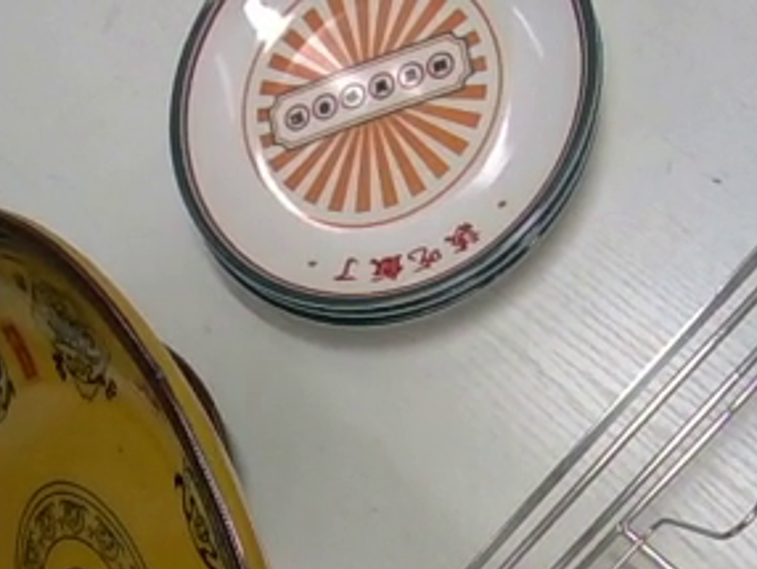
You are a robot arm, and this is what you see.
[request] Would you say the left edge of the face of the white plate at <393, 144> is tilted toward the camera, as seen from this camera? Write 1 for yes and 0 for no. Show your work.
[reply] Normal (right, down, forward): x=-0.25, y=-0.37, z=-0.89
Result: 0
